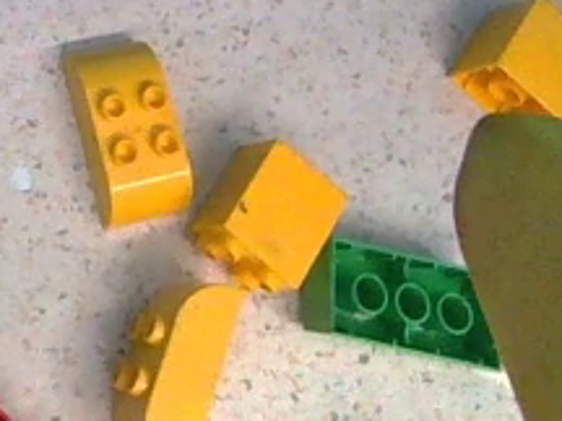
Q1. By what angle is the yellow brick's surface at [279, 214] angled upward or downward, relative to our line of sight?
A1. Upward by 4 degrees

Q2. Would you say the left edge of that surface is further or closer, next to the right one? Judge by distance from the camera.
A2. Closer

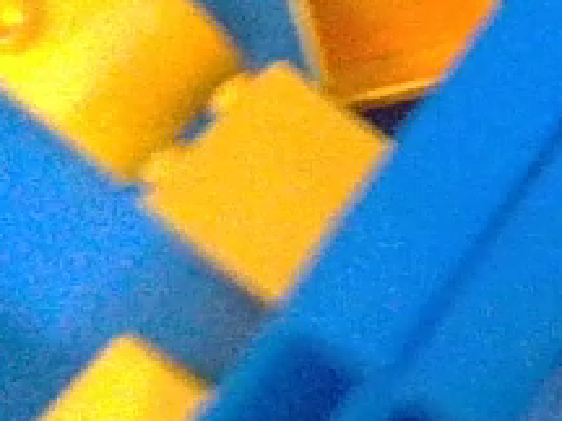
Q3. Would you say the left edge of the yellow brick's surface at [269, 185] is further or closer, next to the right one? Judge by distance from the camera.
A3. Further

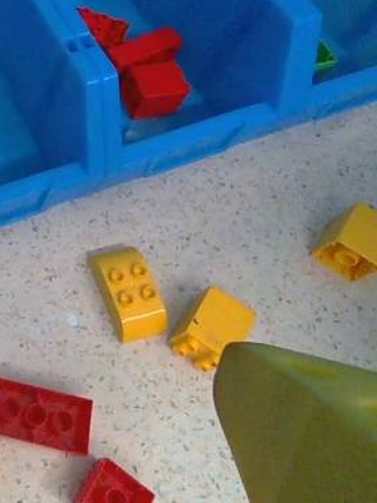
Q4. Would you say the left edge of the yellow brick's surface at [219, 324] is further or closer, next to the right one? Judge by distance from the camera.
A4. Closer

